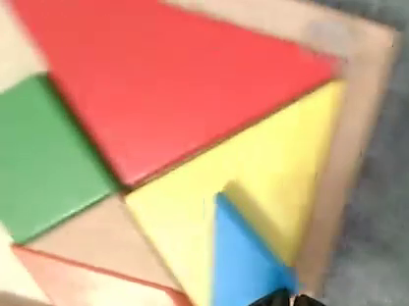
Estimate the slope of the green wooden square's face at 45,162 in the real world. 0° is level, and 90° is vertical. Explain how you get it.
Normal (right, down, forward): [-0.26, 0.09, -0.96]
Up: [-0.24, 0.16, -0.96]
Result: 4°
